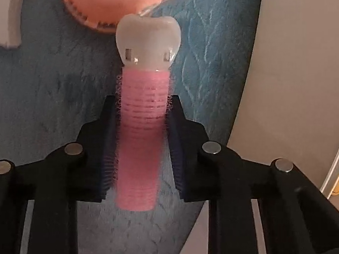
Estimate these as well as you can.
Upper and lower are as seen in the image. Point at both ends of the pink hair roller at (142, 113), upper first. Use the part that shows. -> (150, 15) and (134, 211)
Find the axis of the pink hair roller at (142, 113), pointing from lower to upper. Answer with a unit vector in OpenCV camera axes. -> [0.10, -0.91, -0.40]
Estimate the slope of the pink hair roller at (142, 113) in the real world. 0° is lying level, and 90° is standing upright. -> 0 degrees
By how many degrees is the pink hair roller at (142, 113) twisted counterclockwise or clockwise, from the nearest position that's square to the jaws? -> 4 degrees clockwise
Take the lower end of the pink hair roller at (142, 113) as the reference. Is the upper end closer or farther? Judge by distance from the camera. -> Closer
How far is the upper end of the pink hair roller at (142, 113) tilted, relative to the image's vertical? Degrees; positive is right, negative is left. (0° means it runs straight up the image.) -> 5
